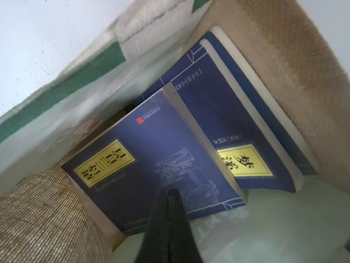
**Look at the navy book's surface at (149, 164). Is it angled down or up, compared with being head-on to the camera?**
Down.

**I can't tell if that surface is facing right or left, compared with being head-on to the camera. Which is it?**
Left.

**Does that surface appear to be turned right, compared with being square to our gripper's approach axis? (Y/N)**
N

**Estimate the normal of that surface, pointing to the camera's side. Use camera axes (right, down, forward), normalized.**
(-0.27, 0.55, -0.79)

